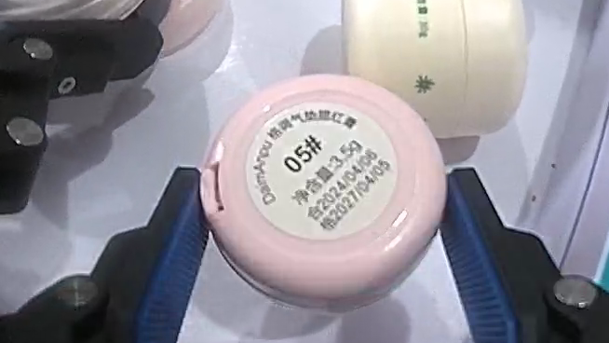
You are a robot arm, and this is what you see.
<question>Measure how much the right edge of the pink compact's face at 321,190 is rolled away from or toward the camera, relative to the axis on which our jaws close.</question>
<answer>1° toward</answer>
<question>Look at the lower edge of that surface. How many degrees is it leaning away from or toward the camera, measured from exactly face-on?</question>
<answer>22° toward</answer>
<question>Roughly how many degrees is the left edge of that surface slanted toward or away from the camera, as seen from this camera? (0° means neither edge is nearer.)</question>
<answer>1° away</answer>
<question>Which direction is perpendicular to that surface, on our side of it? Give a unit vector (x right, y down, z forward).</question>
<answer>[-0.04, -0.40, -0.92]</answer>
